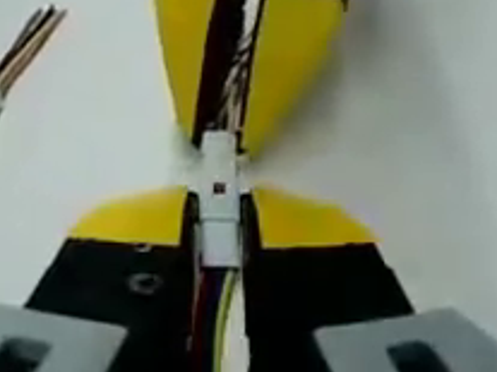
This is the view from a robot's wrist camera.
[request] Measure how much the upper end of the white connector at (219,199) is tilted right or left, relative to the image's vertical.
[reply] 1° left
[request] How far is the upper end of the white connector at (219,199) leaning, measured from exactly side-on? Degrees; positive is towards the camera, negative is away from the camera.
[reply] -40
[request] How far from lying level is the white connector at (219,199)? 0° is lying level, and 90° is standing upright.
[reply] 4°
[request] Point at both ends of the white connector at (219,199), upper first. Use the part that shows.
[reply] (219,130) and (220,267)
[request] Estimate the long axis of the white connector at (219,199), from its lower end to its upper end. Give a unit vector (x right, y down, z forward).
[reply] x=-0.05, y=-0.76, z=0.65
